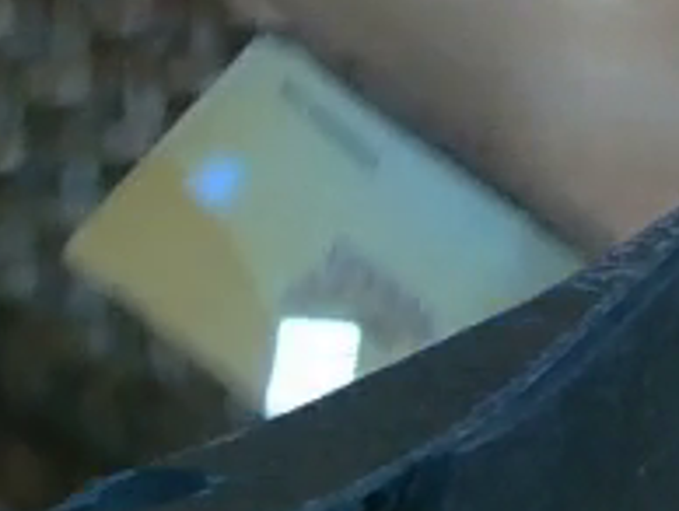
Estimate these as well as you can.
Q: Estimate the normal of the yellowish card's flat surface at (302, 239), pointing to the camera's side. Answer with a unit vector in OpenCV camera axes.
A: [-0.12, -0.01, -0.99]
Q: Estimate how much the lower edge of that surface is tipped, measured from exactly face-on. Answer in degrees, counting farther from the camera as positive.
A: -1
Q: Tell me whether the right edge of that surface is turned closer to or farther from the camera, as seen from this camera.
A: Closer.
